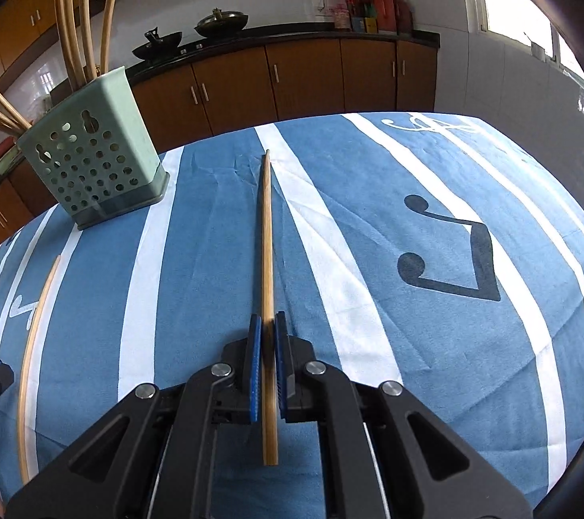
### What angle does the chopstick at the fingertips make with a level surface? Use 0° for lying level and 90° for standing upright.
0°

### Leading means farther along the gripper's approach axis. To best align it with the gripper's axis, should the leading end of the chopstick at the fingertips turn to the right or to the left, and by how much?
Turn it to the right by 1°

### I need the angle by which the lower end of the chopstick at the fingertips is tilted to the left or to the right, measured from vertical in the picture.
0°

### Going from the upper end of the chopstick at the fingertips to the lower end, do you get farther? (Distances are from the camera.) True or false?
False

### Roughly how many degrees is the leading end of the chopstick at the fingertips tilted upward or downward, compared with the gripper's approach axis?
Upward by 37°

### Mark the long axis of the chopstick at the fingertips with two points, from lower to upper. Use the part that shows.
<269, 465> and <266, 149>

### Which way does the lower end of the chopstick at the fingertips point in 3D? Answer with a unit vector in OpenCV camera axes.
x=0.07, y=0.78, z=-0.62

